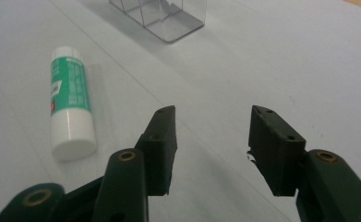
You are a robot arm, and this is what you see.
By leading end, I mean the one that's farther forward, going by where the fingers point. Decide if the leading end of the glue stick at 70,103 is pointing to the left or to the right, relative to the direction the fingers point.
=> left
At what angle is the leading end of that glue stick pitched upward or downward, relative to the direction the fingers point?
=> 39° up
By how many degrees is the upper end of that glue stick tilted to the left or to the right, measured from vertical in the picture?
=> 6° left
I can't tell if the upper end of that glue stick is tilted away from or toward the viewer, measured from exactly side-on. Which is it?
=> away
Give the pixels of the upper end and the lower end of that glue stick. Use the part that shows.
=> 64,46 and 76,158
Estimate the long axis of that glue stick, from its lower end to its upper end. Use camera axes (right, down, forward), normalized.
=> [-0.36, -0.77, 0.52]
